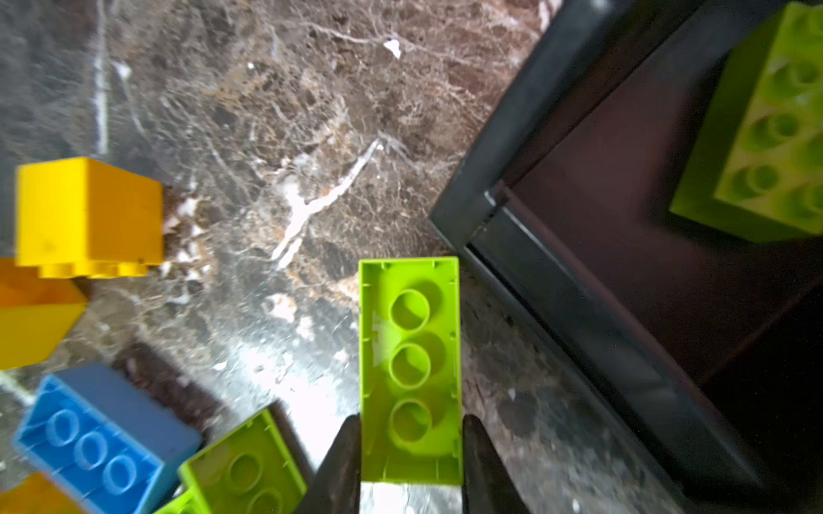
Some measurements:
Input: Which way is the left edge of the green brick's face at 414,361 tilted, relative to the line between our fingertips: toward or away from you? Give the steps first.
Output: Normal (right, down, forward): (-0.13, -0.12, -0.98)
Line between the fingertips: (1.00, 0.00, 0.02)
Result: away from me
